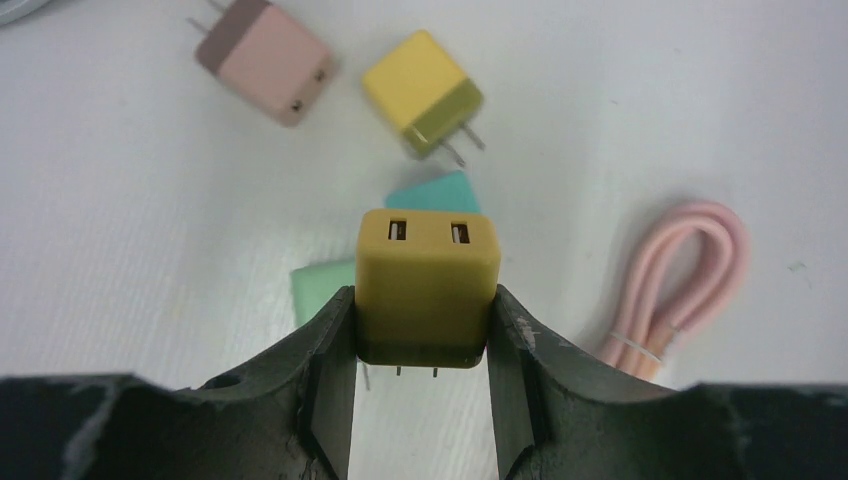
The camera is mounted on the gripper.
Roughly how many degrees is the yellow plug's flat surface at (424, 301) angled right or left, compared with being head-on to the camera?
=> Right by 2°
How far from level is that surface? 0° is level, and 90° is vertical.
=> 28°
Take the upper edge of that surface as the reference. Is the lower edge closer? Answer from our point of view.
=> No
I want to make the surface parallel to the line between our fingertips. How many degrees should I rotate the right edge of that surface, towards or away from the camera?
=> Turn it towards the camera by 2°
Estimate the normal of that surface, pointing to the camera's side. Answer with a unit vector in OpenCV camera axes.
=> x=0.03, y=0.45, z=-0.89
